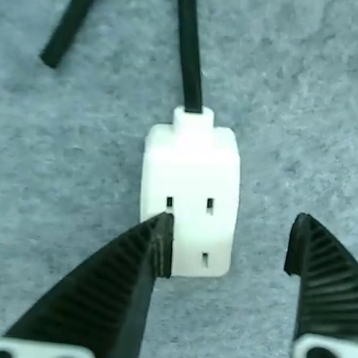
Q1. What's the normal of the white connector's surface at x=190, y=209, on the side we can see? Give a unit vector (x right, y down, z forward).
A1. (0.01, 0.50, -0.87)

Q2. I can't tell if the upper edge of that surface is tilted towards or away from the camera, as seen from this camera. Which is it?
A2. Towards.

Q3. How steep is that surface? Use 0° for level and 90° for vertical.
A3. 8°.

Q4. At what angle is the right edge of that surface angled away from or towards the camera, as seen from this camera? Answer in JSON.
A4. {"direction": "away", "degrees": 3}

